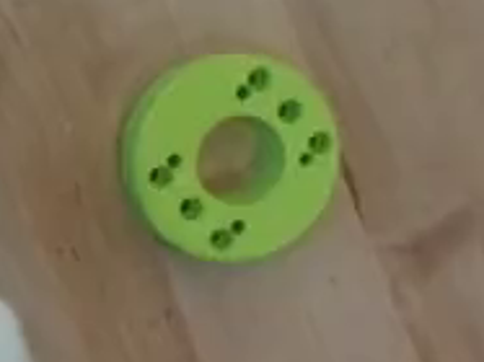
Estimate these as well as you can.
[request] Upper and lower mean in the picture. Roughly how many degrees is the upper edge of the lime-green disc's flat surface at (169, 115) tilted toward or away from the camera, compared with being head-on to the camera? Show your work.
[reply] Normal (right, down, forward): (0.49, 0.12, -0.86)
Result: Toward the camera by 4 degrees
